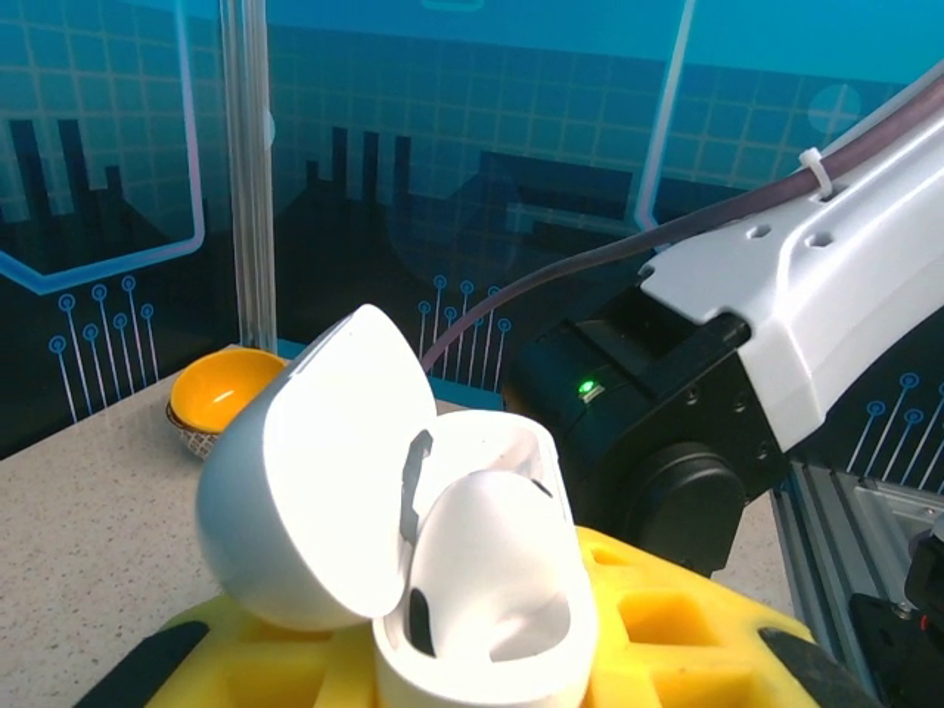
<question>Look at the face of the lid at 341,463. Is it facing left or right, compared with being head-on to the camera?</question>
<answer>Right.</answer>
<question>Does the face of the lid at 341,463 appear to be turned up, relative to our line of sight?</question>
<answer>Yep.</answer>
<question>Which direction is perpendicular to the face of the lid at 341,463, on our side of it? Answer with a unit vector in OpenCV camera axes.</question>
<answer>[0.81, -0.46, -0.36]</answer>
